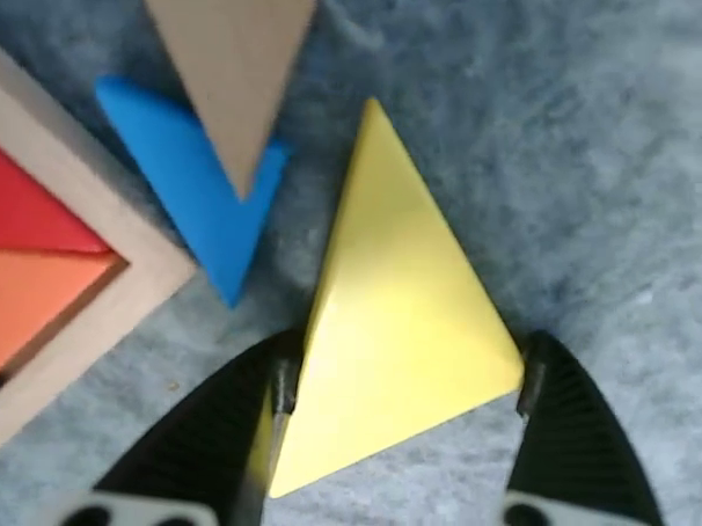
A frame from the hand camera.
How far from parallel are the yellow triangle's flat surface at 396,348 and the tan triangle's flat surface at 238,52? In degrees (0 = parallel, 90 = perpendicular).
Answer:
9°
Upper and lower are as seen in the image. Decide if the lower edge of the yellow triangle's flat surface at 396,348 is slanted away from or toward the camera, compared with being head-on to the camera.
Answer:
Away from the camera
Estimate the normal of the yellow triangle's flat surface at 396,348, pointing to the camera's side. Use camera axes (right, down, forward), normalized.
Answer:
(0.03, 0.47, -0.88)
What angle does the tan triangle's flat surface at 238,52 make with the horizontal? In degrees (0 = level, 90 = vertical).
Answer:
16°
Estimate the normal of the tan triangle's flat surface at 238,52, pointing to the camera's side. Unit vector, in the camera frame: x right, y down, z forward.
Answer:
(0.16, 0.39, -0.90)
